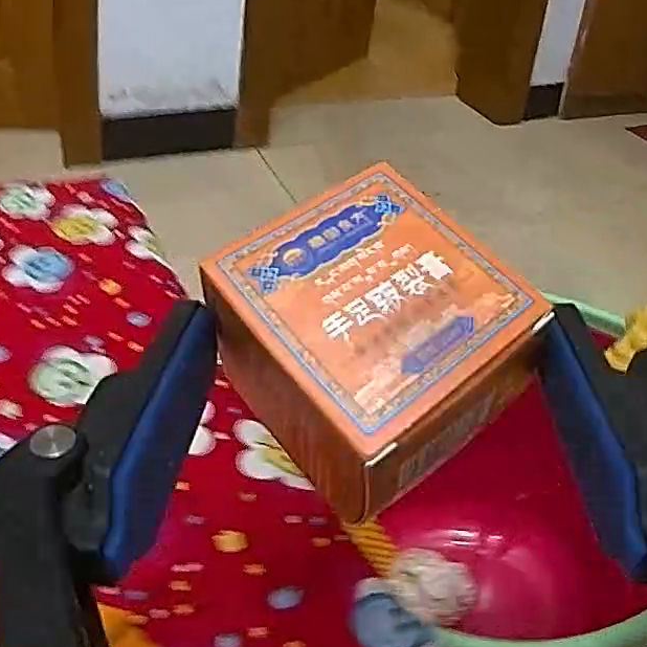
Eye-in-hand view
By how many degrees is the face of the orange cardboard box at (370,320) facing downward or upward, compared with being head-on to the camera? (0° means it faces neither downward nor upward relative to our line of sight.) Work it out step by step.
Normal (right, down, forward): (0.00, -0.50, -0.87)
Result: Upward by 30 degrees
